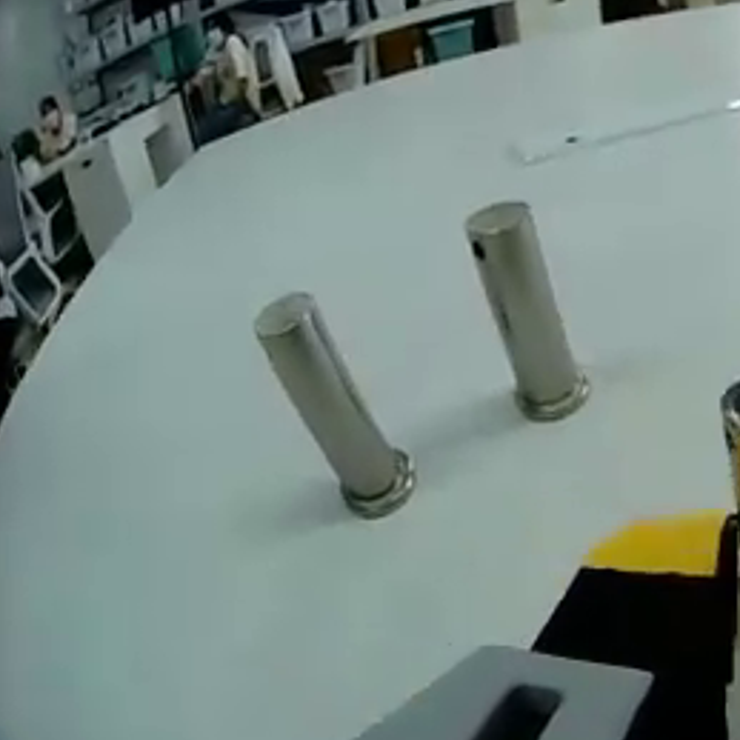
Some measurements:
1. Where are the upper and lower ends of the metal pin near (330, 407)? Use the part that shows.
(276, 300) and (394, 509)
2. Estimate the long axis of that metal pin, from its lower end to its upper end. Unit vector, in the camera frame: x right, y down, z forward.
[-0.39, -0.77, -0.51]
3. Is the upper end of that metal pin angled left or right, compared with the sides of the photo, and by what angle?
29 deg left
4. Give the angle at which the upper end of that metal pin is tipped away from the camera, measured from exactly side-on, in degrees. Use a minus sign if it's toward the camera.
-33
